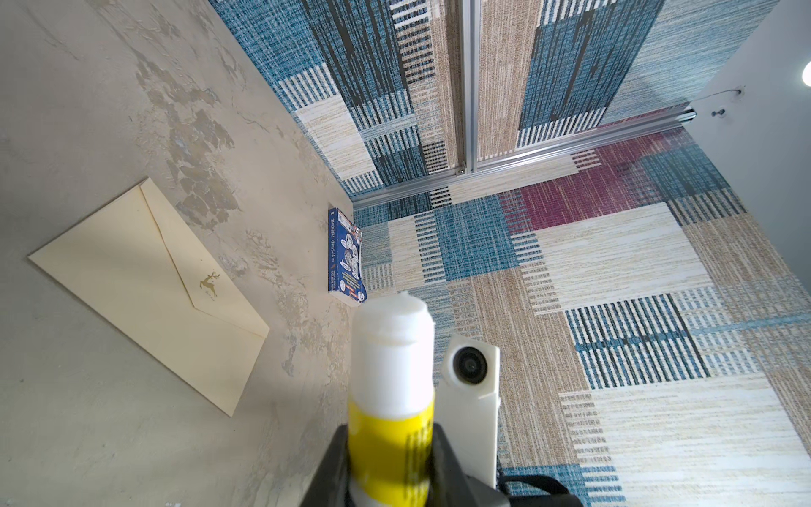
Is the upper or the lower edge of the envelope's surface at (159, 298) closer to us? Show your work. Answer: Normal (right, down, forward): (0.97, -0.19, -0.16)
Result: lower
